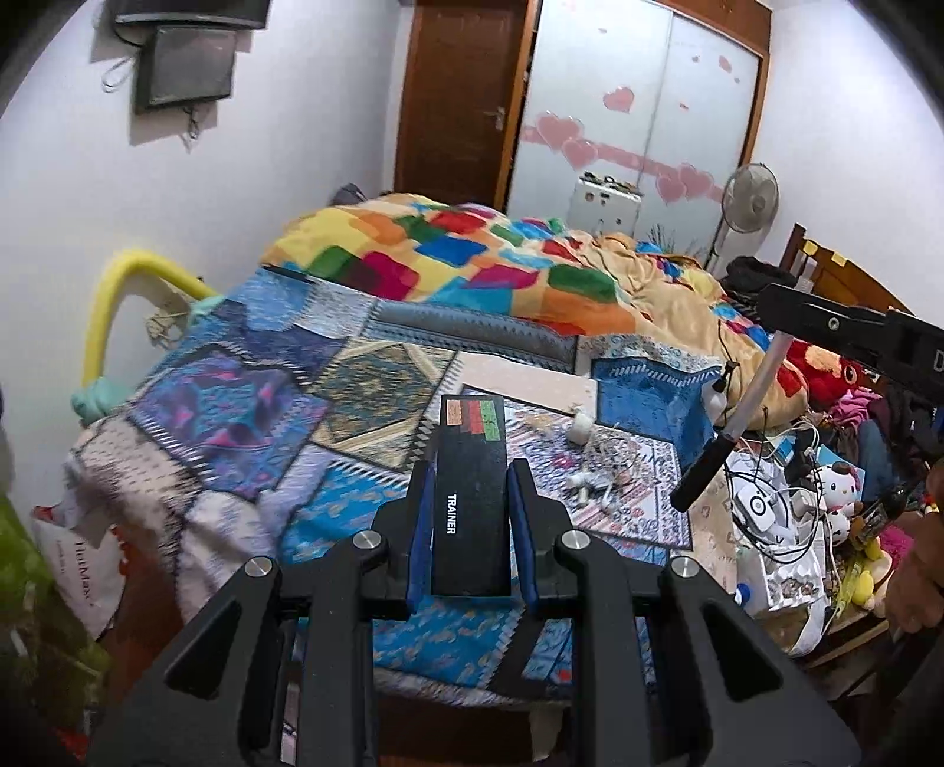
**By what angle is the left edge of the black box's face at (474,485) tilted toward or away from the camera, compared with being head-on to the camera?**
away from the camera by 1 deg

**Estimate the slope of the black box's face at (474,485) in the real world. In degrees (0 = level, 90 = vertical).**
11 deg

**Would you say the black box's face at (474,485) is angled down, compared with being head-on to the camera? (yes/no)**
no

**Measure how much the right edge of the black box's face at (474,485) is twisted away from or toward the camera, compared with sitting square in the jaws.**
toward the camera by 2 deg

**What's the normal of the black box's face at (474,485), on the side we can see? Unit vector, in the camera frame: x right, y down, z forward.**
(-0.02, -0.64, -0.77)

